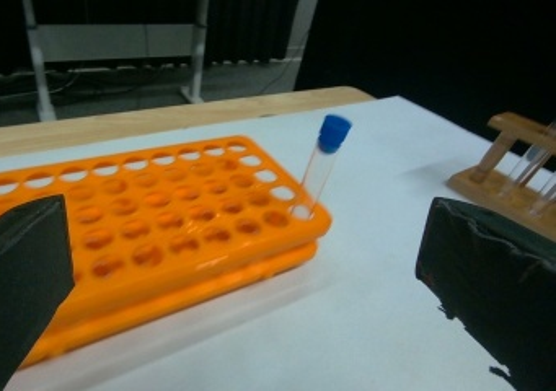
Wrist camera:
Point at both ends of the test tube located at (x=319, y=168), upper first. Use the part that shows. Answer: (x=337, y=115) and (x=302, y=218)
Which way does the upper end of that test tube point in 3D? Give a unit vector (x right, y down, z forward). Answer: [0.21, -0.77, -0.61]
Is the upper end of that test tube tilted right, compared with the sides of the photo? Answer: Yep.
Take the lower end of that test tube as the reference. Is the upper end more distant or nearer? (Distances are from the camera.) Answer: Nearer.
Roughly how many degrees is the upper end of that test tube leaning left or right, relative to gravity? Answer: 1° left.
